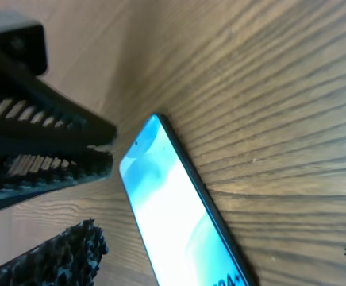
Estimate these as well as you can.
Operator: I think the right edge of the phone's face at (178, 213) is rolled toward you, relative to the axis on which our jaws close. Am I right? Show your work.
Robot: Normal (right, down, forward): (-0.77, -0.10, -0.63)
Line between the fingertips: (0.98, 0.01, -0.22)
Result: yes
